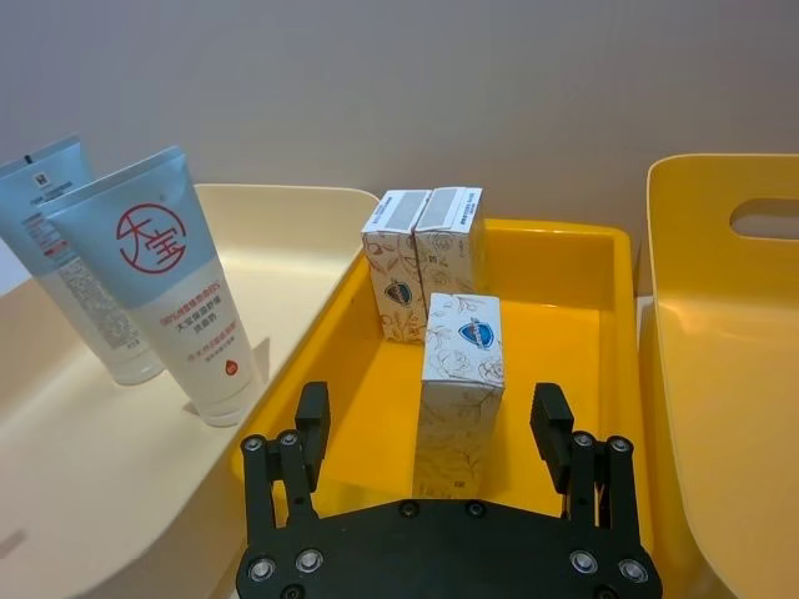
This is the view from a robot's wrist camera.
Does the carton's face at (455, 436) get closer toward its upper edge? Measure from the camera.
Yes.

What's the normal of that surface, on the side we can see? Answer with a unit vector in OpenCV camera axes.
[-0.10, 0.62, -0.77]

